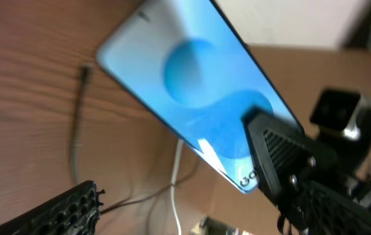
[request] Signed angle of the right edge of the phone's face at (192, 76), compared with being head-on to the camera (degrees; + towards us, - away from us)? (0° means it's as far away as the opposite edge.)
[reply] -15
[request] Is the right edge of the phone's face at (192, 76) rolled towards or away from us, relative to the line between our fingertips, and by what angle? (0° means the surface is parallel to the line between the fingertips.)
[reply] 17 deg away
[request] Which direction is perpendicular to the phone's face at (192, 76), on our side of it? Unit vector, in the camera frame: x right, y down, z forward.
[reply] x=0.24, y=0.30, z=-0.92
